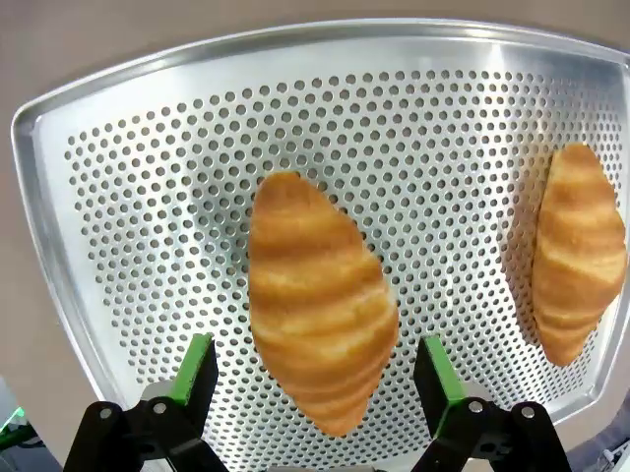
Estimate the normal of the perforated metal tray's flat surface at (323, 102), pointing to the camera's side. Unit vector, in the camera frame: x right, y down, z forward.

(0.09, 0.28, -0.96)

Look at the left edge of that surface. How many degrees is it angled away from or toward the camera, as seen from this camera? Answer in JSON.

{"direction": "toward", "degrees": 7}

